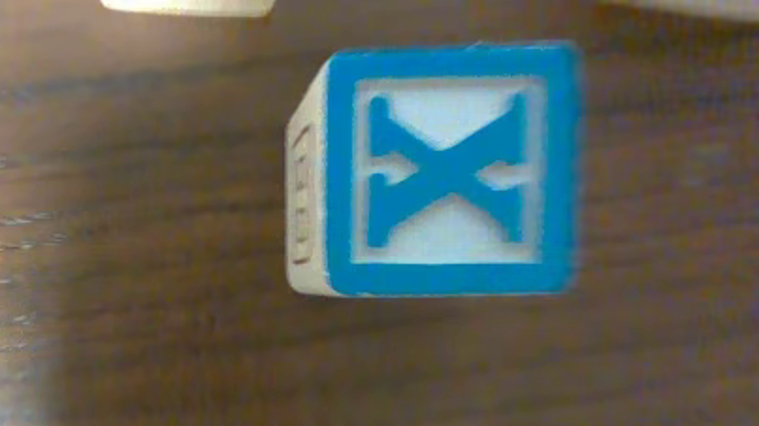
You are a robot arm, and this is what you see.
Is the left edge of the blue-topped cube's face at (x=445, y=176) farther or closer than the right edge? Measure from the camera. Closer.
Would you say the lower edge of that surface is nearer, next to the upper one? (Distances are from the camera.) Yes.
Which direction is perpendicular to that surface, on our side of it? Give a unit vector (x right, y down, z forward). x=0.27, y=-0.11, z=-0.96
